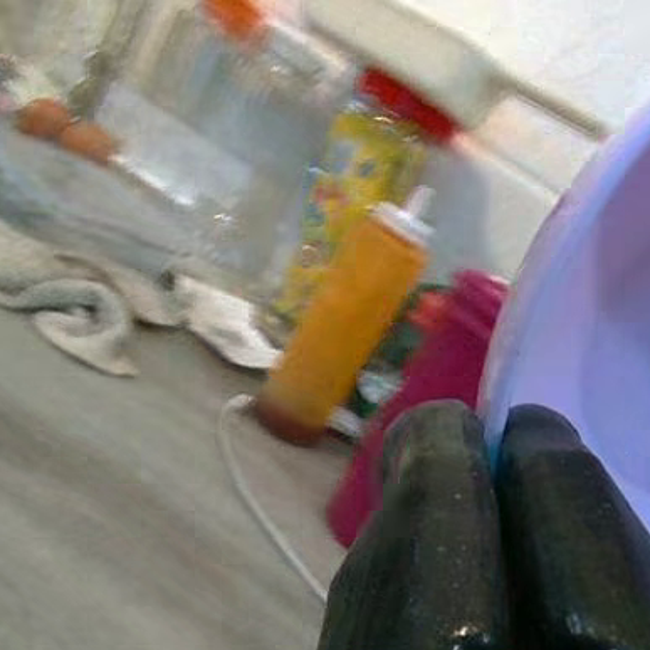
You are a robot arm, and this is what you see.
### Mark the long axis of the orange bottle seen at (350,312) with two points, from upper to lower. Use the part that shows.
(424,185) and (278,435)

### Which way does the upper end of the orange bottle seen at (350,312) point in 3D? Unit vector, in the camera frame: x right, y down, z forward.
x=0.49, y=-0.85, z=-0.18

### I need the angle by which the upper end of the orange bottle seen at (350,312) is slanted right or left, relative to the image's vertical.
Right by 30 degrees

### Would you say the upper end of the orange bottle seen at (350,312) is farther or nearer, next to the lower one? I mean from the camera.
Nearer

